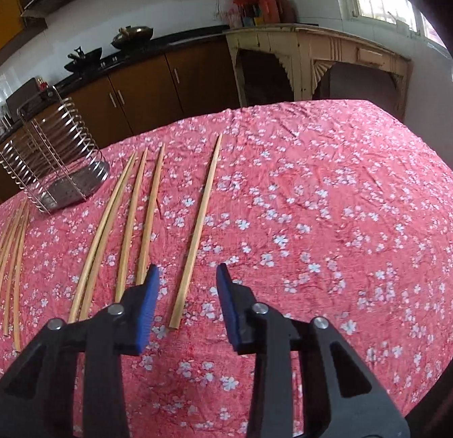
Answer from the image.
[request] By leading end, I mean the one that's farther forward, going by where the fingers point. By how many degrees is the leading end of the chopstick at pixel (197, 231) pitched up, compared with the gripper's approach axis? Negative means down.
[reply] 38
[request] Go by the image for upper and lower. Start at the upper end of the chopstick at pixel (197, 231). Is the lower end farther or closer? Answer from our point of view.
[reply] Closer.
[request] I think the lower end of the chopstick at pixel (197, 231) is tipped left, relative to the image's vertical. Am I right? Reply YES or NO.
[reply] YES
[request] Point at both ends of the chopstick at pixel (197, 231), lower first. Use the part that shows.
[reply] (173, 328) and (220, 133)
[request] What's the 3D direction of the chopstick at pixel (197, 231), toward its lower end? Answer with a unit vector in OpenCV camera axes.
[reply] x=-0.11, y=0.78, z=-0.62
